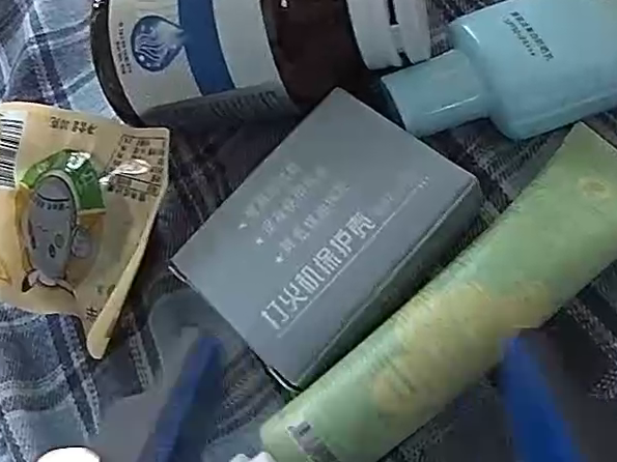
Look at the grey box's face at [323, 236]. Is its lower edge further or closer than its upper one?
Closer.
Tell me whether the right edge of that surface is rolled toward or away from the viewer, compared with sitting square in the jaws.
Toward the viewer.
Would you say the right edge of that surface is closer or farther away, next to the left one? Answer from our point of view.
Closer.
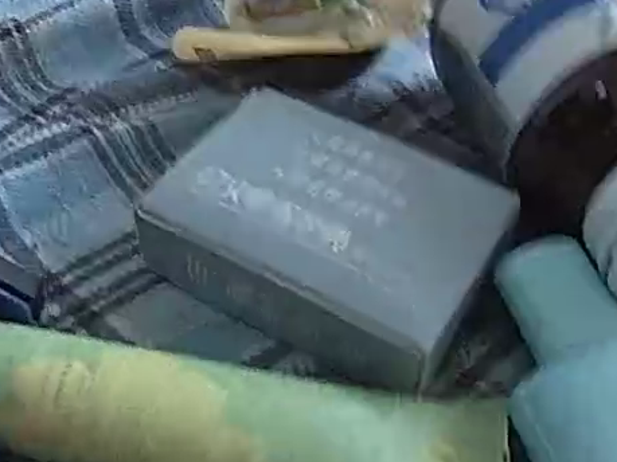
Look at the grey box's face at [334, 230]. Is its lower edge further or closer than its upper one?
Closer.
